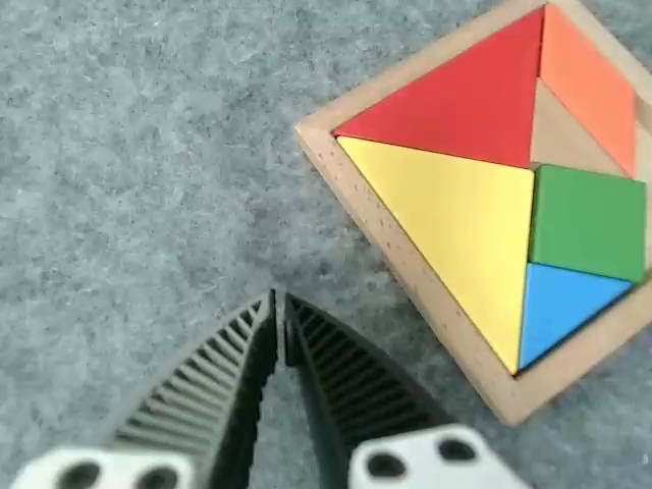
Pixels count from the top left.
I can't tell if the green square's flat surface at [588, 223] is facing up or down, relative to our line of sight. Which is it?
up
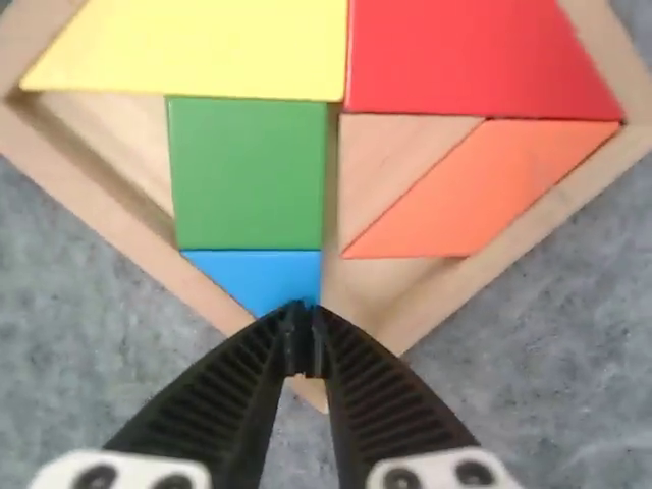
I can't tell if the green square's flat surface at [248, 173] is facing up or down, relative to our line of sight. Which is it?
down
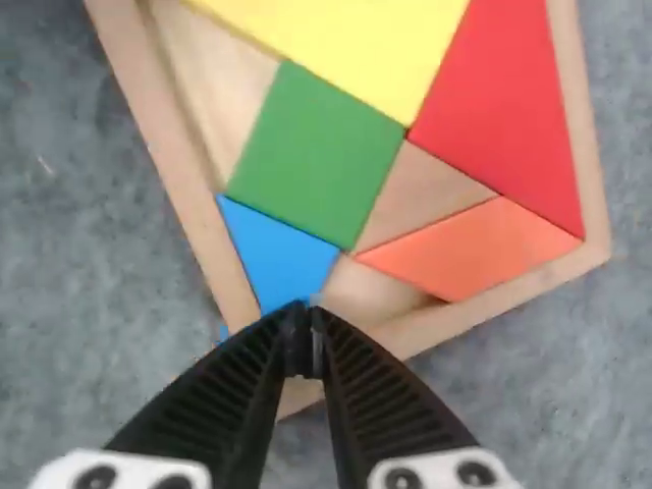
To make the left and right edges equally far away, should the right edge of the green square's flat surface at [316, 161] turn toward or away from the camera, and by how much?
turn it 13 degrees toward the camera
